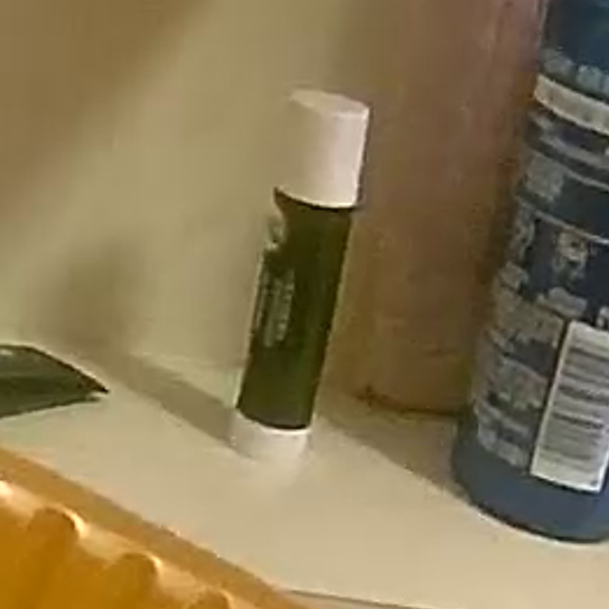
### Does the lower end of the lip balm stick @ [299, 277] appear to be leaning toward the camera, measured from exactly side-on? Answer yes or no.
No.

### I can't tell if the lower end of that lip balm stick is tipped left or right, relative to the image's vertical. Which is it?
Left.

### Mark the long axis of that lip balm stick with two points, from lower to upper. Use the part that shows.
[260, 459] and [332, 93]

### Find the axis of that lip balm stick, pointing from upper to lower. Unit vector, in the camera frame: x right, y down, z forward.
x=-0.21, y=0.94, z=0.27

